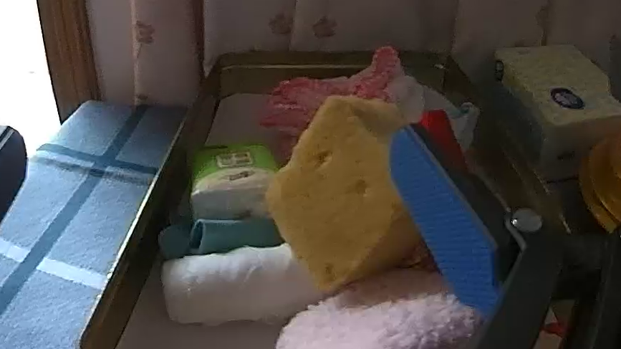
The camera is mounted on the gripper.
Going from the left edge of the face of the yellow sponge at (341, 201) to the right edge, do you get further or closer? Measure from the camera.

closer

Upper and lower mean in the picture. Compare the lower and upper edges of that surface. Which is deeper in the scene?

lower

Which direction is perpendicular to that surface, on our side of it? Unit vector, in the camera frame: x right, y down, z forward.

[-0.70, 0.10, -0.70]

